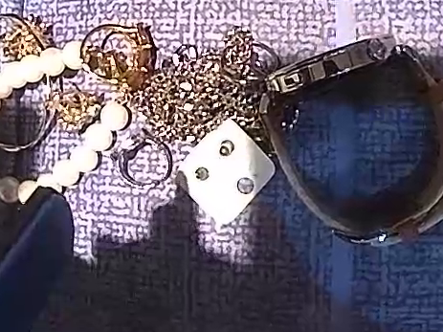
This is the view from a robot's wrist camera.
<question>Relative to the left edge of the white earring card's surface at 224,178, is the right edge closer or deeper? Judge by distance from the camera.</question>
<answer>Closer.</answer>
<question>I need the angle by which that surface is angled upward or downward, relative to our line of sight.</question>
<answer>Down by 5 degrees.</answer>
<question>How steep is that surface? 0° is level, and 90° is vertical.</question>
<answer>4 degrees.</answer>
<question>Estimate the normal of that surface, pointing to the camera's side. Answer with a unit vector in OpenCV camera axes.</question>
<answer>(-0.25, 0.06, -0.97)</answer>
